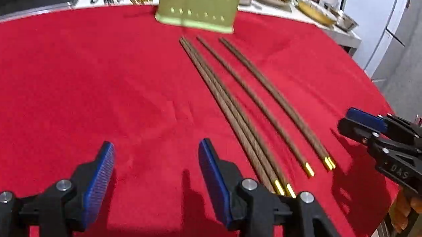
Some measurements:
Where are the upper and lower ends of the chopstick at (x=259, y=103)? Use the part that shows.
(x=197, y=36) and (x=312, y=176)
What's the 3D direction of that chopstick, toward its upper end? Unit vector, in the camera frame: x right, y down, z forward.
x=-0.51, y=-0.75, z=0.43
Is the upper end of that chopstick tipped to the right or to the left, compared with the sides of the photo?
Left.
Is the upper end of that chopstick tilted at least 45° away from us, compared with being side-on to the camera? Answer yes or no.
No.
